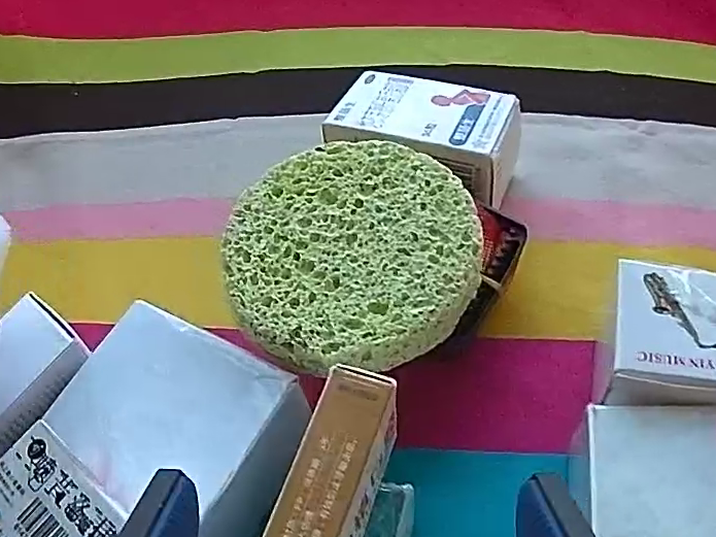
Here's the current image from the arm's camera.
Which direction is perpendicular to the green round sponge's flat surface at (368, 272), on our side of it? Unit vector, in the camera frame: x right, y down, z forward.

[-0.13, -0.54, -0.83]

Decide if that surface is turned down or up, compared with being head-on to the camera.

Up

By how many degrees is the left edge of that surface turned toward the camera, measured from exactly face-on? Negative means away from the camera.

-8

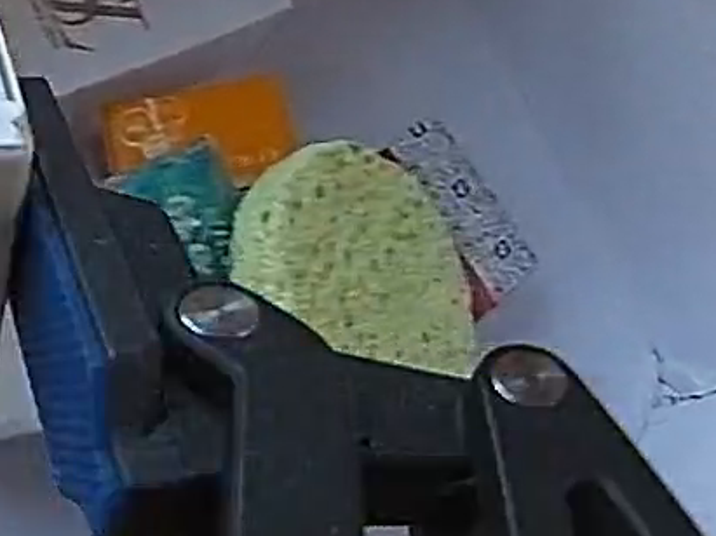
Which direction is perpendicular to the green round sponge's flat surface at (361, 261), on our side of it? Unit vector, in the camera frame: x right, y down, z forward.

[0.73, -0.23, -0.65]

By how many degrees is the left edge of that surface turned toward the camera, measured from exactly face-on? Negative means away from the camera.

49

